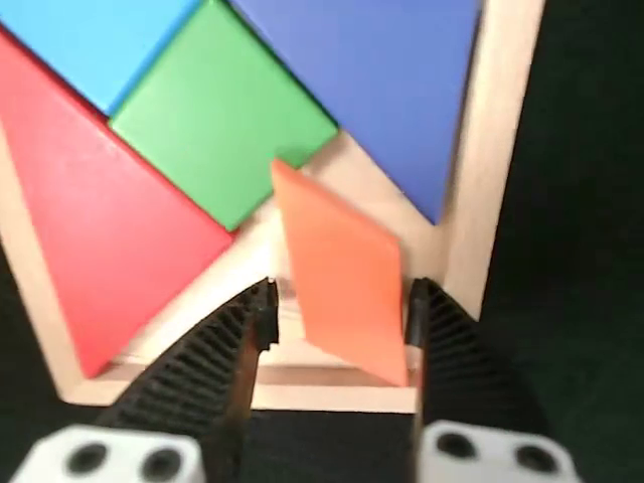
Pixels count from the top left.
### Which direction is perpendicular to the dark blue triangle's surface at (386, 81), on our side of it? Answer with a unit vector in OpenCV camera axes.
[-0.02, 0.45, -0.89]

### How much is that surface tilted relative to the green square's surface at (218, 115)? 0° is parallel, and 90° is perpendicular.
2 degrees.

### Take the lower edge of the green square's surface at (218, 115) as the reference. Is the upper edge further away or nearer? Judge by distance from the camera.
Nearer.

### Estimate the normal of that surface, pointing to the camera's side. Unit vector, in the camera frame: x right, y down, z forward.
[-0.04, 0.48, -0.88]

